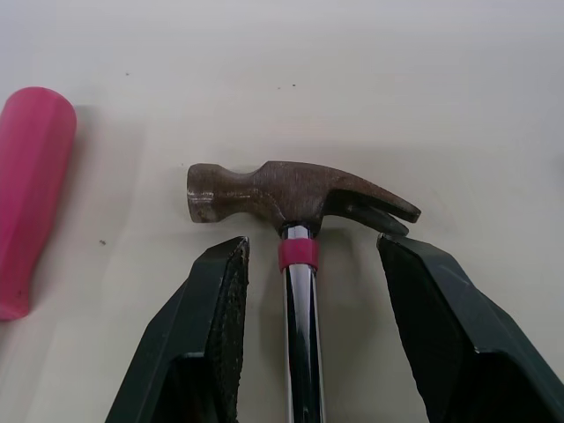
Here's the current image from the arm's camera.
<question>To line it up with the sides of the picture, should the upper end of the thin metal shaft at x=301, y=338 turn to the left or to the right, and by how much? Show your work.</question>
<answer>Ends: upper x=298, y=264; lower x=305, y=422
Result: Turn it right by 3°</answer>
